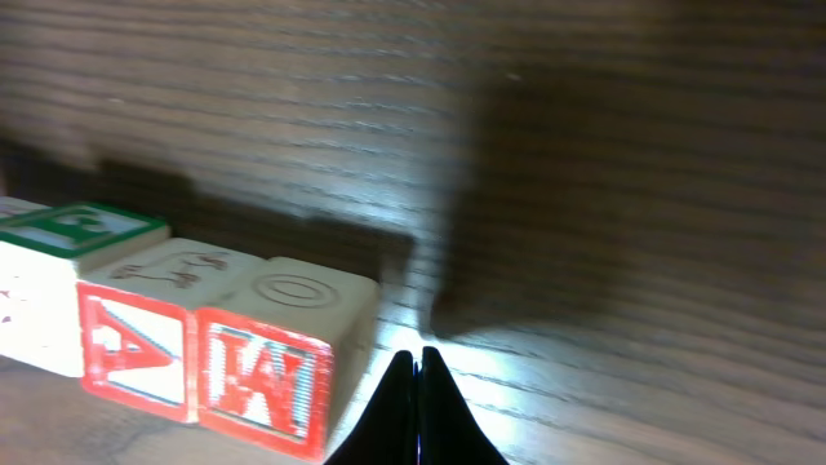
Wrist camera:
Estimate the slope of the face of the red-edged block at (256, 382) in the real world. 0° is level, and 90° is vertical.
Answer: 3 degrees
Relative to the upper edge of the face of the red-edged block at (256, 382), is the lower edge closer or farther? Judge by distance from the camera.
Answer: farther
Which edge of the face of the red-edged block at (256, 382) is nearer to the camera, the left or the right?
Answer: right
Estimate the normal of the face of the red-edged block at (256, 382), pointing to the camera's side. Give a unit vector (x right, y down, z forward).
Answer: (-0.19, 0.23, -0.96)
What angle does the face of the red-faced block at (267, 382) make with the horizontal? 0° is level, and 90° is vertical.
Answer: 4 degrees
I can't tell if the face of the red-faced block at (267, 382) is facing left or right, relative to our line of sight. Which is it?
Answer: left
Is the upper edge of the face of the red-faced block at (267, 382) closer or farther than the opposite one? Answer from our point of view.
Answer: closer
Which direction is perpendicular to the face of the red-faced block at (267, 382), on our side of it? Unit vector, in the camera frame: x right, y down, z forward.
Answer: (-0.18, 0.22, -0.96)
